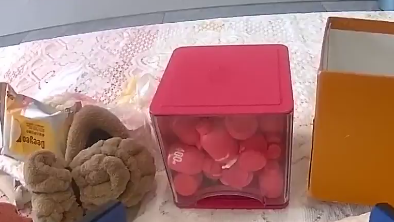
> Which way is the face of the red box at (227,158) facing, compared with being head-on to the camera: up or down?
down
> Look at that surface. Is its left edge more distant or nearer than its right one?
more distant
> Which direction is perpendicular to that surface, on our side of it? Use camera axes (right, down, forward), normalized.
(-0.18, 0.53, -0.83)
